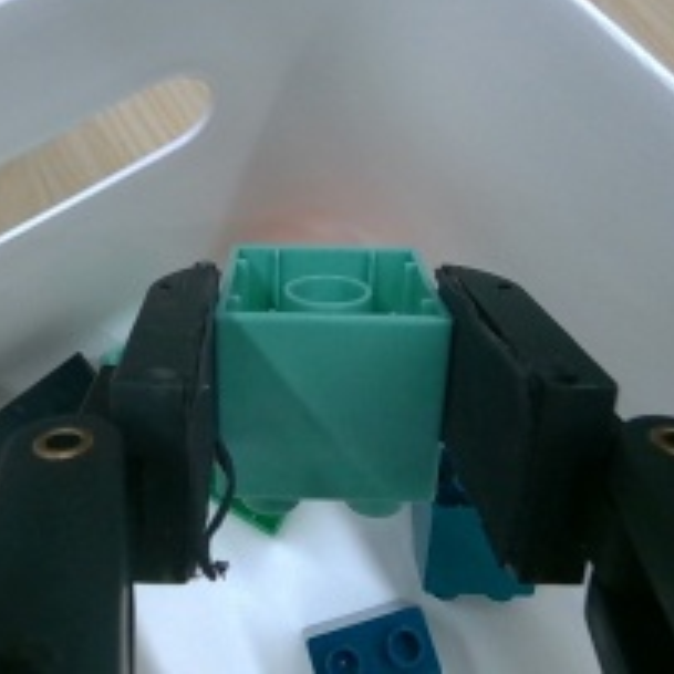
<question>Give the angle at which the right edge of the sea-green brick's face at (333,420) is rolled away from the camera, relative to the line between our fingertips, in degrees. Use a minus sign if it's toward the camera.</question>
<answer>-6</answer>
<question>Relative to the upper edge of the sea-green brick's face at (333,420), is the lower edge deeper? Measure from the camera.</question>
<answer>yes</answer>
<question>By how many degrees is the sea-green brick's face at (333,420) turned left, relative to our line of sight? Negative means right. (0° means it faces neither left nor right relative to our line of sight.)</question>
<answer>1</answer>
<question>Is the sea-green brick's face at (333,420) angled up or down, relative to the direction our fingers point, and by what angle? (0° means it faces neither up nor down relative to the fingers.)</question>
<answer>1 degree up</answer>
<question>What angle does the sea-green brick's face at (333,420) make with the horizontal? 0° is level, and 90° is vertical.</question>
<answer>41 degrees</answer>
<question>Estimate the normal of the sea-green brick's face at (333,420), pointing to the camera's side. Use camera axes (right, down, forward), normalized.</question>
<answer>x=-0.01, y=0.38, z=-0.93</answer>
